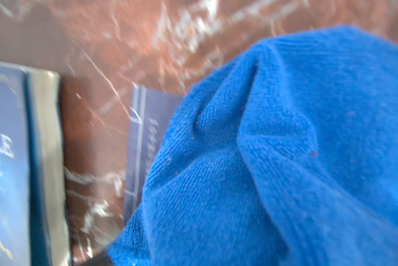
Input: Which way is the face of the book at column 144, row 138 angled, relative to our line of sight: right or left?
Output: left
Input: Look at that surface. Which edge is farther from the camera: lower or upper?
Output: lower
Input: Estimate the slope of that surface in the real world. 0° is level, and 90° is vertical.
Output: 1 deg
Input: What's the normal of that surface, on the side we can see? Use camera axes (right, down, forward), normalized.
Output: x=-0.25, y=0.20, z=-0.95
